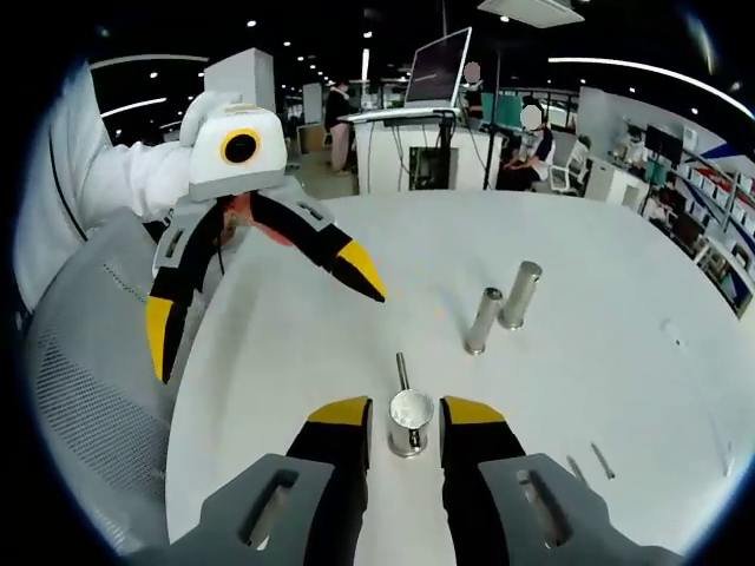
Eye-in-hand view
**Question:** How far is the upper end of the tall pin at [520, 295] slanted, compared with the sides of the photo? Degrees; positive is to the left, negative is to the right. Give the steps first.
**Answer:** Ends: upper [533, 262]; lower [506, 328]
Result: -22

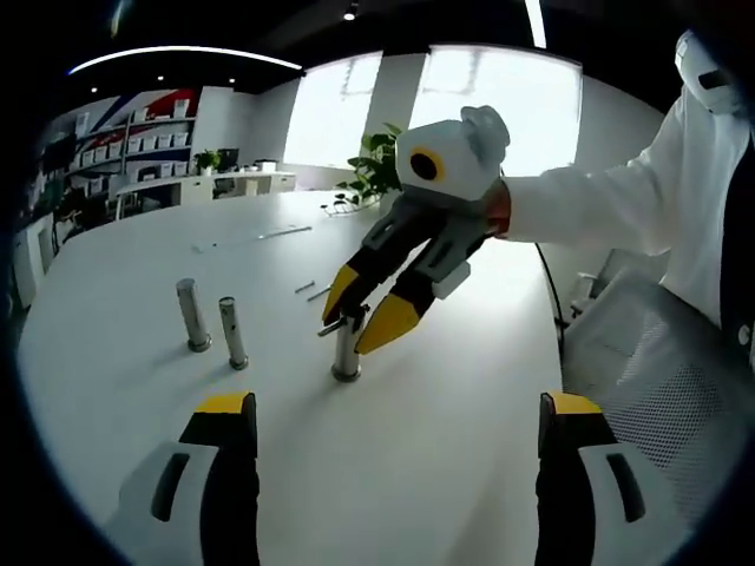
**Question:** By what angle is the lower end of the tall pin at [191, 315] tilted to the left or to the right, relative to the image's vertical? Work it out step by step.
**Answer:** Ends: lower [202, 351]; upper [183, 278]
Result: 15 deg right

